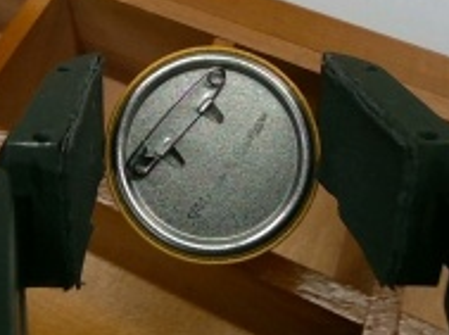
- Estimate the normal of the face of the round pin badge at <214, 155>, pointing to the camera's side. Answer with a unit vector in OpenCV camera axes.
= x=0.09, y=-0.20, z=-0.98
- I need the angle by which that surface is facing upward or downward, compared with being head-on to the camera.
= Upward by 13 deg
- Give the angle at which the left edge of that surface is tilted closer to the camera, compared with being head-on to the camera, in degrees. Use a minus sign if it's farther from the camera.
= 4
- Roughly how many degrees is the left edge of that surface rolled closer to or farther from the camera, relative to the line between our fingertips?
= Farther from the camera by 1 deg
